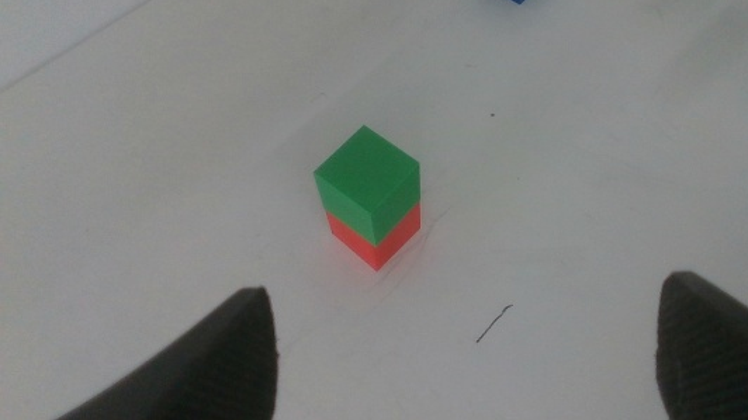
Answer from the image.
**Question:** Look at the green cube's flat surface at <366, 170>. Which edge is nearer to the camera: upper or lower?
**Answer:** the lower edge

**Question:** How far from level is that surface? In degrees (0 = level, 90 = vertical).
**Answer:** 8 degrees

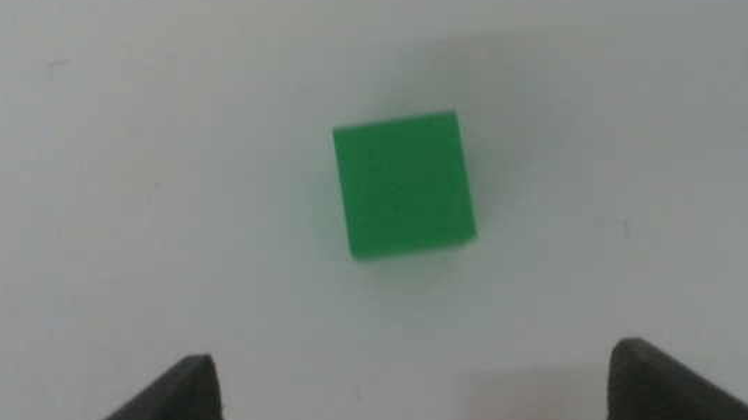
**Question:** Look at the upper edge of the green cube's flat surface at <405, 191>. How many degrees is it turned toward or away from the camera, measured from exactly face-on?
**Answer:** 7 degrees away from the camera

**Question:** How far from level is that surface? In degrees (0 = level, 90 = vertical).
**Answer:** 5 degrees

